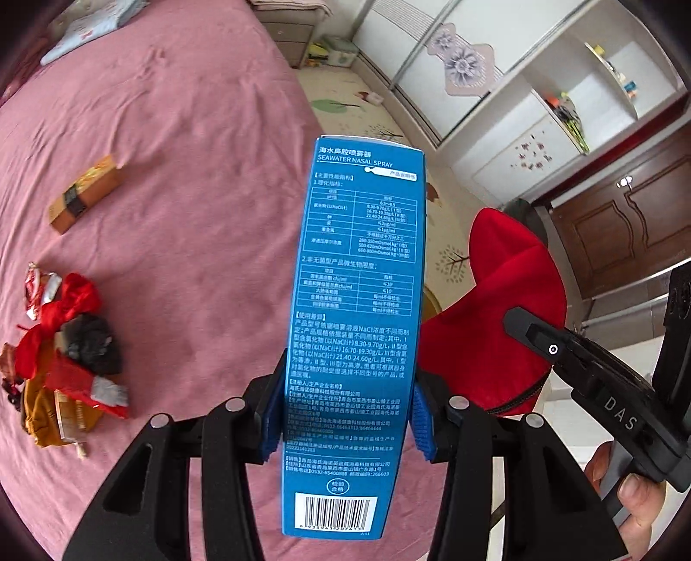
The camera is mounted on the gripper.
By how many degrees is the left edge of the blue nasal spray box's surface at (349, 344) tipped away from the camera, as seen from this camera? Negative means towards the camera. -5
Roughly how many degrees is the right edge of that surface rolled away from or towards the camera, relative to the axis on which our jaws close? 3° away
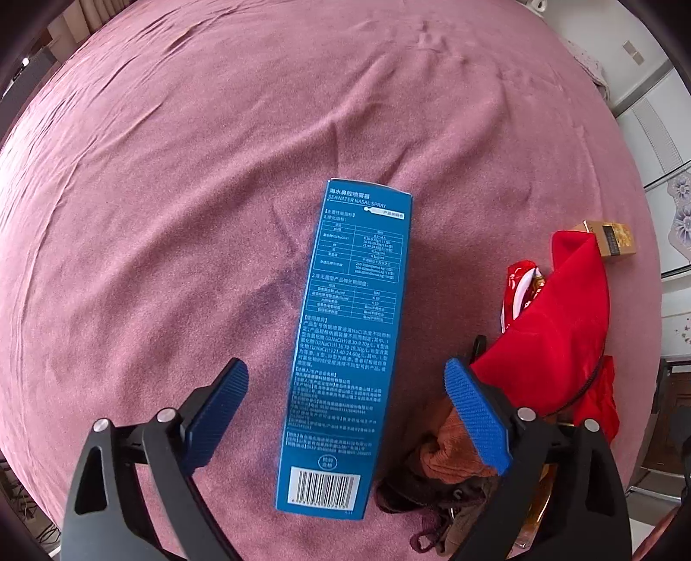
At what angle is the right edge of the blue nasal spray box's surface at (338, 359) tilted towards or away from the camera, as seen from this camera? 3° away
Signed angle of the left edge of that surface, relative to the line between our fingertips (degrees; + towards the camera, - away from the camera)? 4
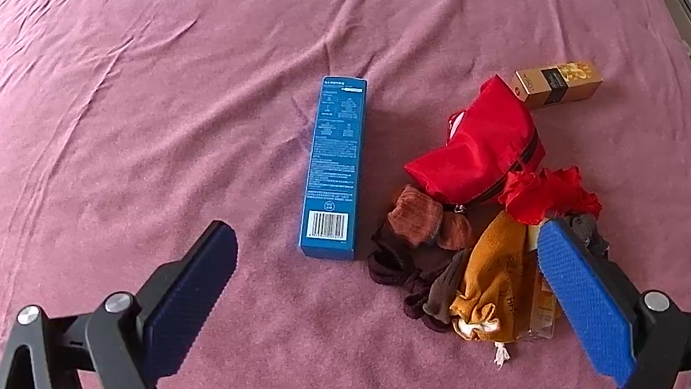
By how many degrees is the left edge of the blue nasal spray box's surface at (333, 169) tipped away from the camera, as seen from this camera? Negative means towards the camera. 3
